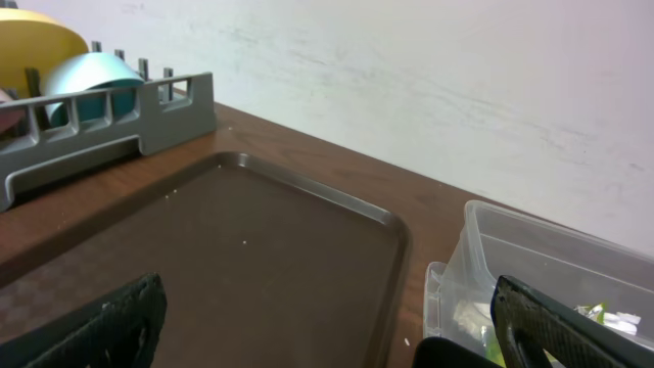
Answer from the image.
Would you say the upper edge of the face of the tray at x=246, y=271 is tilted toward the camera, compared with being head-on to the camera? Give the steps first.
Normal (right, down, forward): [0.22, -0.84, -0.49]
Result: no

